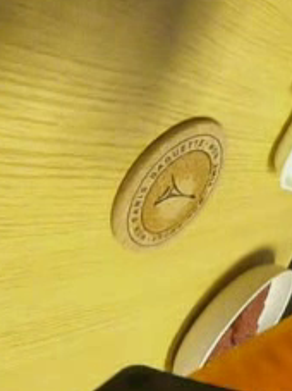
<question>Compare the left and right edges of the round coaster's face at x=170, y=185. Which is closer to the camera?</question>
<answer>Left</answer>
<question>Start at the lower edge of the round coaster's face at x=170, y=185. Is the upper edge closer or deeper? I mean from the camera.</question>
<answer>Closer</answer>
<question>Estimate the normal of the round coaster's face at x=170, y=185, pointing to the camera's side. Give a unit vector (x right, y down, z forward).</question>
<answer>x=0.68, y=0.49, z=-0.54</answer>
